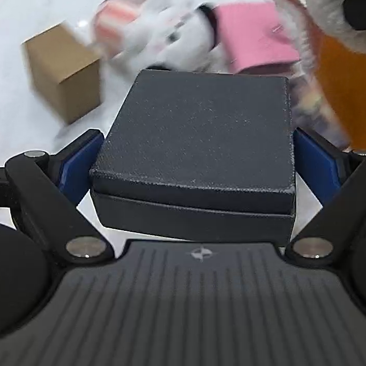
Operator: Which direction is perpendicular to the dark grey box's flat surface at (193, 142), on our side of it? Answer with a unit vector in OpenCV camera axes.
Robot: [-0.10, -0.63, -0.77]
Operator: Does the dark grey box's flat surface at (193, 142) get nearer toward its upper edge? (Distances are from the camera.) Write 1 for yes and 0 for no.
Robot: 0
